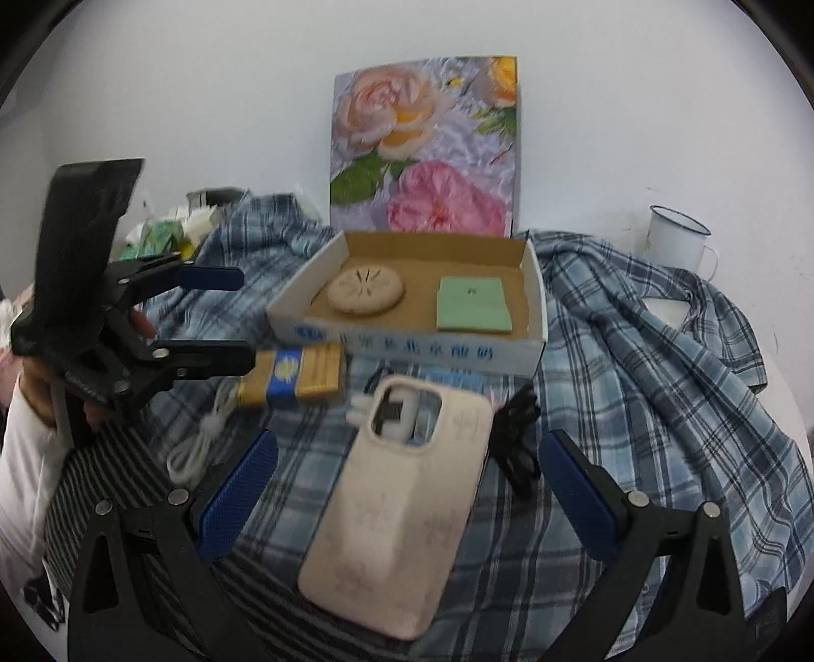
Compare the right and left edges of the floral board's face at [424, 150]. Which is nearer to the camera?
Right.
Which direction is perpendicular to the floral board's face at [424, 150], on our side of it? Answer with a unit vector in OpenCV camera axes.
[-0.38, 0.35, -0.85]
